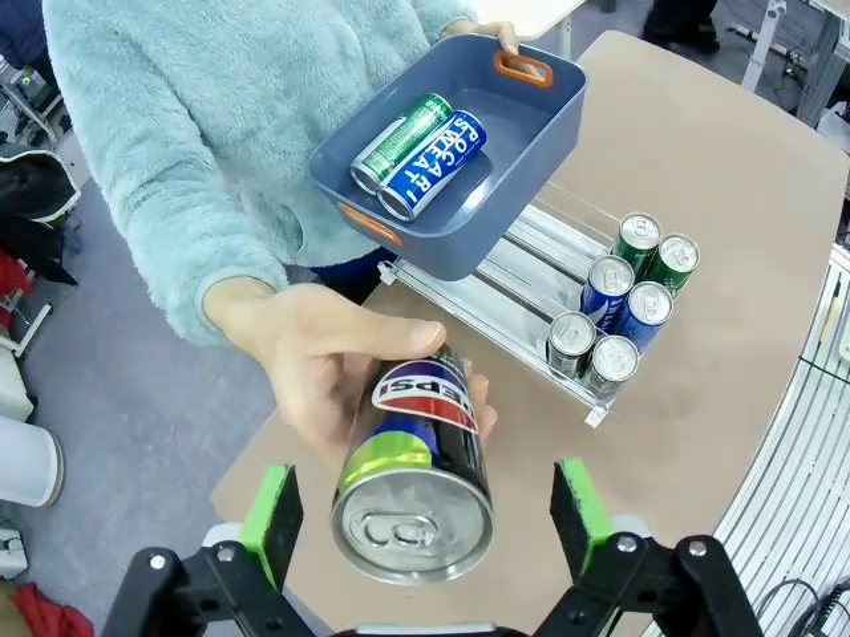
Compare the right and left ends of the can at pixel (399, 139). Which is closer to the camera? left
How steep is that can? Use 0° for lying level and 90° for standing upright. 0 degrees
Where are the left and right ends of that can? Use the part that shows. (355, 182) and (444, 98)
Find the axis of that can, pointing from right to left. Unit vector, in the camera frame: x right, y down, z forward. (-0.65, 0.74, -0.16)
